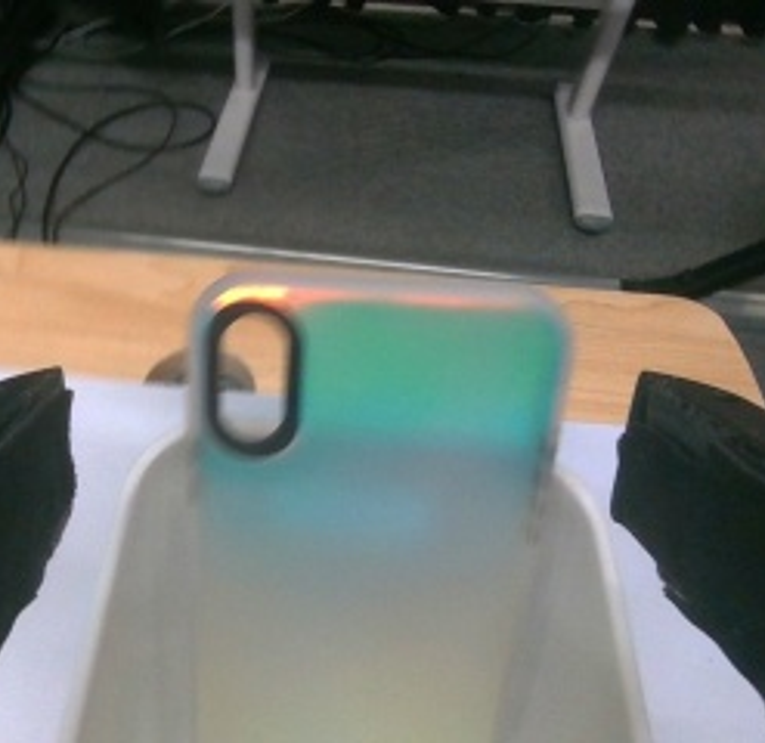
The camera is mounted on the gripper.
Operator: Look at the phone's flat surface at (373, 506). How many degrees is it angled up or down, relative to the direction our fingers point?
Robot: Down by 1°.
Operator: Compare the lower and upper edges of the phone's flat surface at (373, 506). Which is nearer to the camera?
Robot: Upper.
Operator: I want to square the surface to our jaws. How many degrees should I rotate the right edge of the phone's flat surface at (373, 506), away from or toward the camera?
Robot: Turn it away from the camera by 4°.
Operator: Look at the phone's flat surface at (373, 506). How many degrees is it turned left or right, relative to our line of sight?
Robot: Right by 5°.
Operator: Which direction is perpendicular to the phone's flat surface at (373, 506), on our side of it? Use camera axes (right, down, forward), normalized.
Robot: (0.09, 0.33, -0.94)
